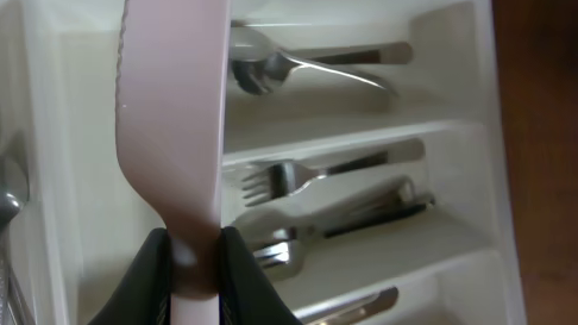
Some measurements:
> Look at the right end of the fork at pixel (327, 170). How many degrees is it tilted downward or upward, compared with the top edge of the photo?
13 degrees up
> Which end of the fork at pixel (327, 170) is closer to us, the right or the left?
left
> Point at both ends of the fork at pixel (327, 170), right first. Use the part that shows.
(424, 147) and (241, 190)
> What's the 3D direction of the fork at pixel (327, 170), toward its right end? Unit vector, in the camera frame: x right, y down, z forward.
x=0.82, y=-0.18, z=0.54
